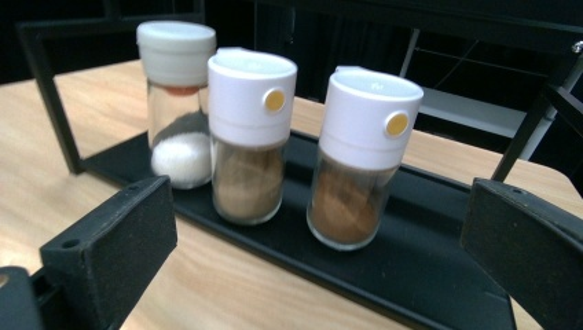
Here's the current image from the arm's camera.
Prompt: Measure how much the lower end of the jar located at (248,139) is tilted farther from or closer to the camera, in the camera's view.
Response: 34° farther from the camera

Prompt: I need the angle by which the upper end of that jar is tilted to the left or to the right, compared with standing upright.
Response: 3° to the right

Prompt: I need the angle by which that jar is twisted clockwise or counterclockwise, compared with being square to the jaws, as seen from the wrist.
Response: 9° clockwise

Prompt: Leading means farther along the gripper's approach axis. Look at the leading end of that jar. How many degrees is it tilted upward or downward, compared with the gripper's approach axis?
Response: 73° downward

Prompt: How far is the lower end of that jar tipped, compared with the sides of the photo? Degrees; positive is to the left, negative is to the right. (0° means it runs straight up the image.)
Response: 5

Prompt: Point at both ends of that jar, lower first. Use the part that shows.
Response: (241,224) and (256,50)

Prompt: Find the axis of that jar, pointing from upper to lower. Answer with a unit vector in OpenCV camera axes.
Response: (-0.16, 0.81, 0.57)

